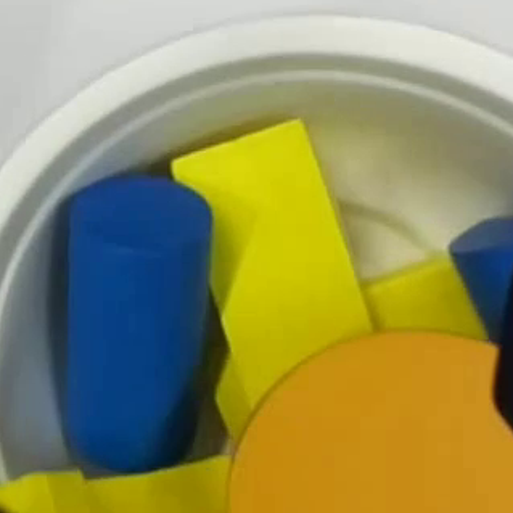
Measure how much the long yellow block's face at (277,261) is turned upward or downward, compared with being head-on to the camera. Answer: 5° down
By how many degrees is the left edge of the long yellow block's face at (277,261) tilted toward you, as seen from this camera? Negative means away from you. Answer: -3
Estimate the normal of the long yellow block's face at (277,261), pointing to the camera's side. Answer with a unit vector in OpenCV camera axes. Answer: [-0.07, 0.08, -0.99]
